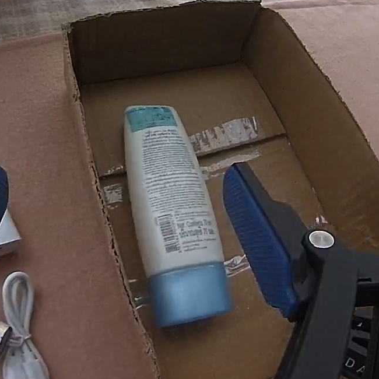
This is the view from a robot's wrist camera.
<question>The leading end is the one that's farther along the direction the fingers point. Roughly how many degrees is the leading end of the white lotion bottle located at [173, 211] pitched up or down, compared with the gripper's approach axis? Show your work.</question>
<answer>Ends: upper [147, 102]; lower [197, 320]
Axis, lower to upper (right, down, forward): (-0.25, -0.90, 0.36)
Fingers: (-0.19, -0.56, 0.81)
Result: 32° up.</answer>
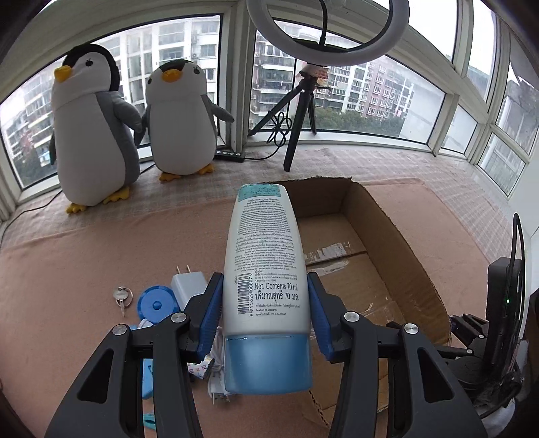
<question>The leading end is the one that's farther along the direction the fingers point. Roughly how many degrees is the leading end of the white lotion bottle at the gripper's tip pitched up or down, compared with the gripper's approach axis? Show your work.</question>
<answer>Ends: upper [262, 183]; lower [269, 394]
Axis, lower to upper (right, down, forward): (-0.04, -0.80, 0.60)
Fingers: (-0.03, -0.24, 0.97)
Result: 39° up.</answer>
